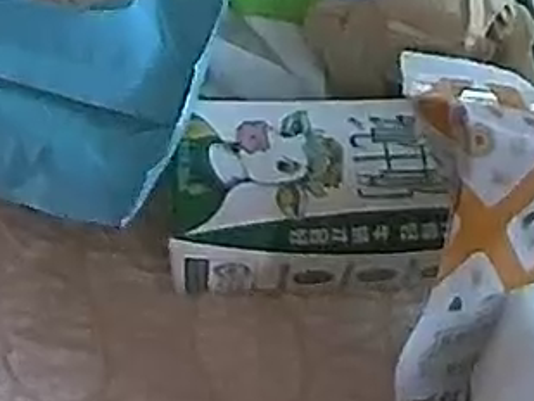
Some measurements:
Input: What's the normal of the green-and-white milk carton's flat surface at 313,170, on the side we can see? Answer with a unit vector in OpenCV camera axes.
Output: x=0.03, y=-0.51, z=-0.86
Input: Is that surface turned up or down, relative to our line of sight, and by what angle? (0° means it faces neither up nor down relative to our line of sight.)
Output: up by 33 degrees
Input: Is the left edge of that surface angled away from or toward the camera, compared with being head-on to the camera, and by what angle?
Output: toward the camera by 4 degrees
